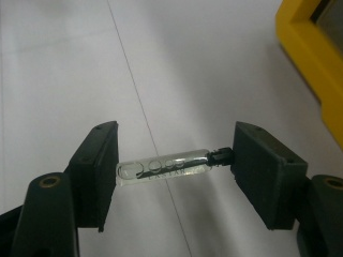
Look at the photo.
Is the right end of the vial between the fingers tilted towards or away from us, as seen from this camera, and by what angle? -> 3° away.
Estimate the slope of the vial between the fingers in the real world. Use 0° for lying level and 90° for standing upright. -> 0°.
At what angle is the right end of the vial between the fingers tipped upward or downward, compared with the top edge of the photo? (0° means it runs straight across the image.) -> 9° up.
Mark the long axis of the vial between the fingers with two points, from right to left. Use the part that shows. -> x=210, y=160 and x=116, y=175
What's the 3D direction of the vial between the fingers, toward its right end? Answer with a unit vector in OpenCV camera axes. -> (0.98, -0.14, 0.11)
